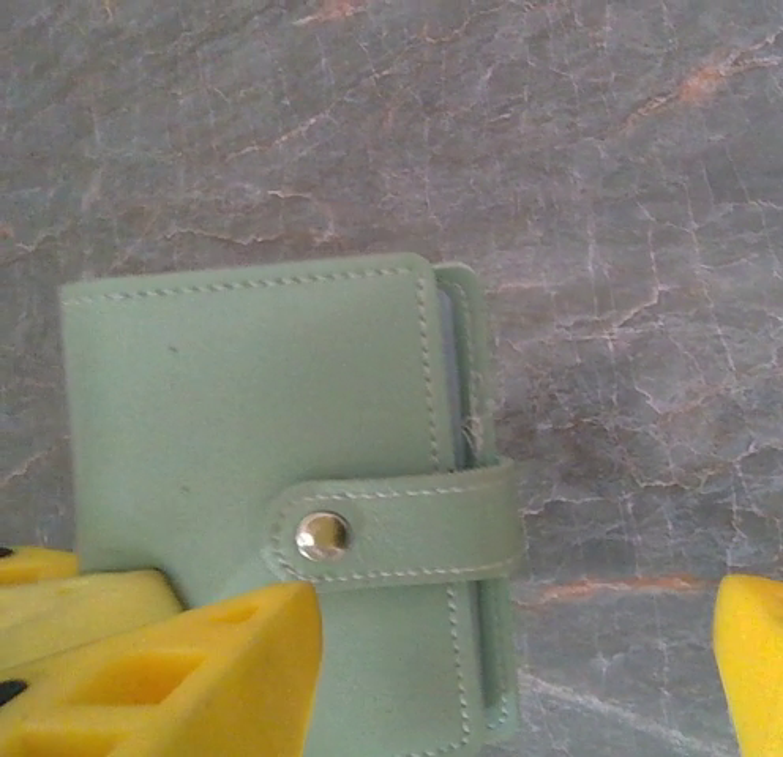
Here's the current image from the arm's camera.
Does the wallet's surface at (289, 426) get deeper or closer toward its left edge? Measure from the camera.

Deeper

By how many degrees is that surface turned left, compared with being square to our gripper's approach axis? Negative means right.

-2

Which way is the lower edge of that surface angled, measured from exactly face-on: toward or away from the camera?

Away from the camera

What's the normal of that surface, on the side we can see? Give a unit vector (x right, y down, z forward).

[-0.16, 0.13, -0.98]

